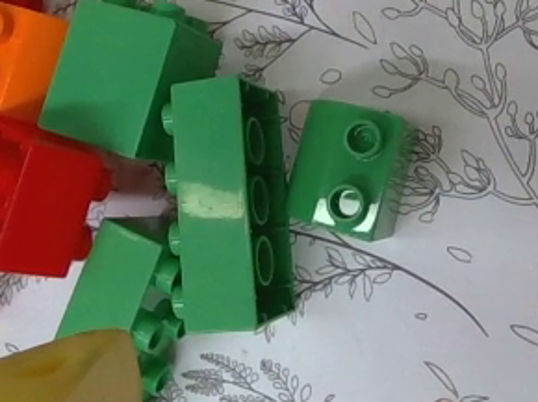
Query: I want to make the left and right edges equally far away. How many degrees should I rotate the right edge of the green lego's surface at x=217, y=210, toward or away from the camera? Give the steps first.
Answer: Normal (right, down, forward): x=-0.32, y=0.00, z=-0.95
Result: Turn it 22° away from the camera.
